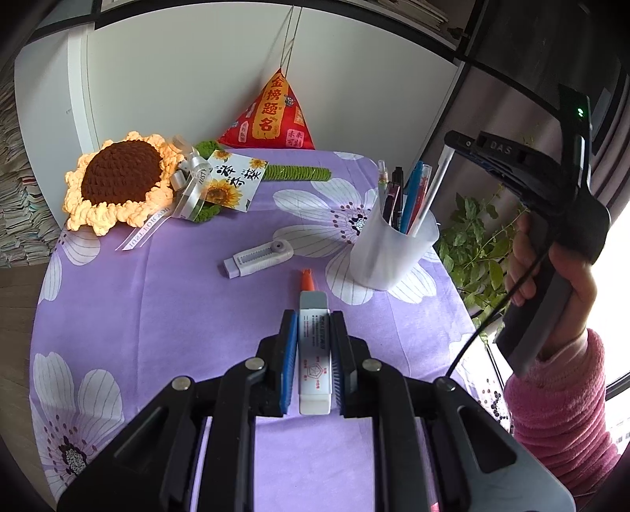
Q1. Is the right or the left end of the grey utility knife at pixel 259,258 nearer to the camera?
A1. left

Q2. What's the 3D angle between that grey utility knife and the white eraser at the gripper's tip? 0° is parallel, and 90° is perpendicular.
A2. 60°

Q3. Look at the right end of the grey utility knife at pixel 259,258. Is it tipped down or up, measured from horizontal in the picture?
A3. up

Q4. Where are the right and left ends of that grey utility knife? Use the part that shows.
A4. 292,246 and 226,271

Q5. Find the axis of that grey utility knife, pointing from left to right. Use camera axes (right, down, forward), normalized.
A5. x=0.83, y=-0.34, z=0.45

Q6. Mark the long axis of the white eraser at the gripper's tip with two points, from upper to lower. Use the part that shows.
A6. 313,290 and 316,415

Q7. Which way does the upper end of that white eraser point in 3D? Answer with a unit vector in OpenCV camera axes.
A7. x=-0.02, y=-0.87, z=0.50

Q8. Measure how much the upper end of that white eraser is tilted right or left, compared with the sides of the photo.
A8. left by 2°

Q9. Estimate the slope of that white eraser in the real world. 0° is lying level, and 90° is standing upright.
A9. 8°

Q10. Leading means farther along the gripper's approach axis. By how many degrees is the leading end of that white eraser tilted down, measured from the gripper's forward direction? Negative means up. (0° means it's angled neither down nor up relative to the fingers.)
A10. -45

